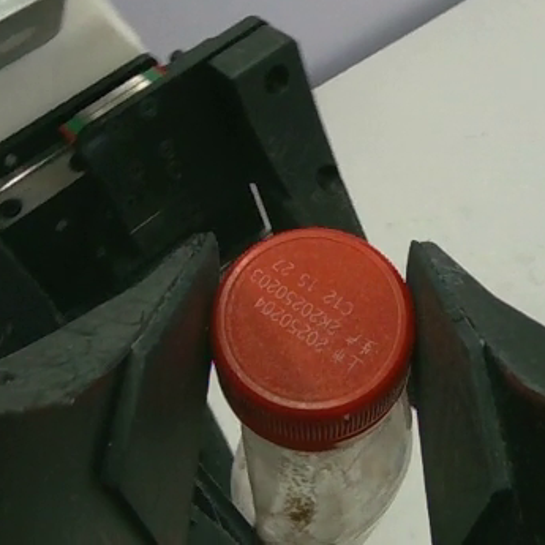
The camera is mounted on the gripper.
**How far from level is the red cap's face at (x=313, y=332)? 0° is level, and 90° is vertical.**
11 degrees.

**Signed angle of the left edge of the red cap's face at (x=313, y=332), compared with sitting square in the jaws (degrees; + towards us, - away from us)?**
-2

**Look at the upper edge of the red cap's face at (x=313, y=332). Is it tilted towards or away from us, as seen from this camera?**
Away.

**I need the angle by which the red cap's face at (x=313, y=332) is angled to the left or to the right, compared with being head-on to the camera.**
3 degrees left.

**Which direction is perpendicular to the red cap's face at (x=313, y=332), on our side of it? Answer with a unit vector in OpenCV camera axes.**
x=-0.09, y=-0.44, z=-0.89

